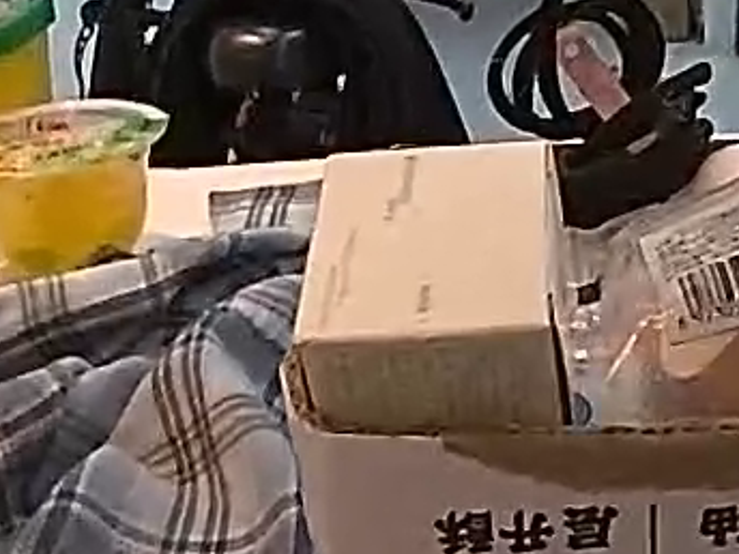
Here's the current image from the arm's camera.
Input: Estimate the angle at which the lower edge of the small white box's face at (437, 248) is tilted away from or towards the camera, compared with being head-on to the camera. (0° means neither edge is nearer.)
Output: 50° towards the camera
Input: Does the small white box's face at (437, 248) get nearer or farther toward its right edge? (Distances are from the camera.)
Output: Nearer
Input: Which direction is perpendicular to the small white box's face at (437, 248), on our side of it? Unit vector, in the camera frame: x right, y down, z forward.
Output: (-0.17, -0.74, -0.65)
